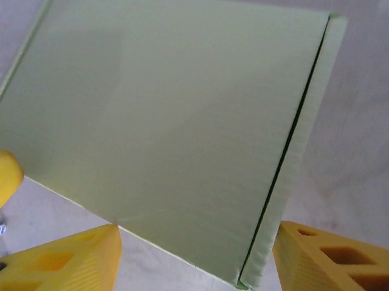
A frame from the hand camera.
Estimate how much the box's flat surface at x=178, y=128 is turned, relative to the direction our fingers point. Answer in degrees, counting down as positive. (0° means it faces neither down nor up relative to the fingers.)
-42
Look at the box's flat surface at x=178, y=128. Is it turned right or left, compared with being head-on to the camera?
Left.
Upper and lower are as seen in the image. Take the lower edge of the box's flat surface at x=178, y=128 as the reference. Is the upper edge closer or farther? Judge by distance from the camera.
Farther.
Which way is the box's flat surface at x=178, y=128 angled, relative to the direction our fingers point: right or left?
Left.
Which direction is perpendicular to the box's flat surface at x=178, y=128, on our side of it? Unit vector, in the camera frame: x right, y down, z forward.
[-0.23, -0.26, -0.94]
